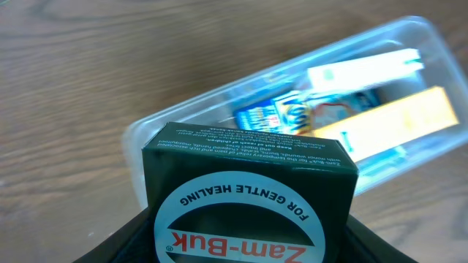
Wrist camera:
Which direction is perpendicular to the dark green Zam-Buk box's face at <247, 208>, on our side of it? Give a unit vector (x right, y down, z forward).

(-0.08, 0.28, -0.96)

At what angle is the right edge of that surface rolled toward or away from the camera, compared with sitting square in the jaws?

4° toward.

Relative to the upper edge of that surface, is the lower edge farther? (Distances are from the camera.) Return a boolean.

True

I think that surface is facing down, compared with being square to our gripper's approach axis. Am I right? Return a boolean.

False

